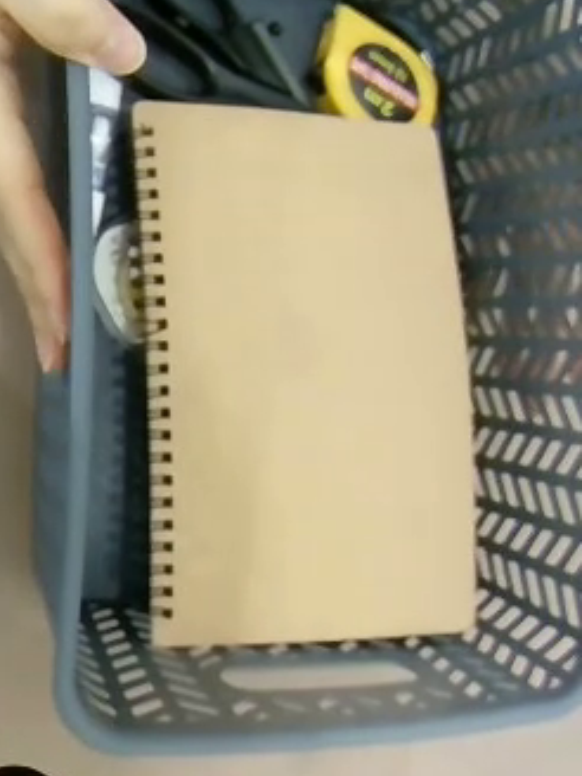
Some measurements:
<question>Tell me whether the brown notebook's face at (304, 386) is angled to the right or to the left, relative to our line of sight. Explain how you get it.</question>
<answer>Normal (right, down, forward): x=0.40, y=0.00, z=-0.92
Result: to the right</answer>
